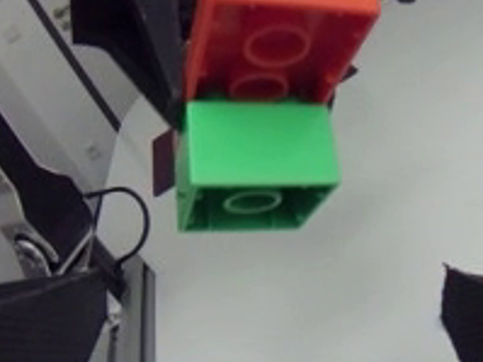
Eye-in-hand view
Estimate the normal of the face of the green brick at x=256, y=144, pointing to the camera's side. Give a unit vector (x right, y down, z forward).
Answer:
(0.11, -0.33, -0.94)
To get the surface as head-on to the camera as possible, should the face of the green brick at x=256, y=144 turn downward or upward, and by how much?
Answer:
Turn it 23° downward.
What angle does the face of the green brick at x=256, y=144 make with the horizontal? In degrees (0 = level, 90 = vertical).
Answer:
55°.
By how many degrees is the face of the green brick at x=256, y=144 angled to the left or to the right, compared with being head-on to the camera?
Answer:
9° to the right.
